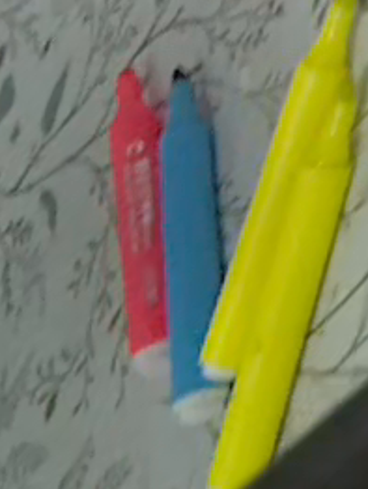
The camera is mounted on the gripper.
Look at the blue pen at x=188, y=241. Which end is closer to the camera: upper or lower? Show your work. Ends: upper x=187, y=70; lower x=190, y=424
Axis, lower to upper (right, down, forward): x=-0.10, y=-0.91, z=0.40
Result: the lower end
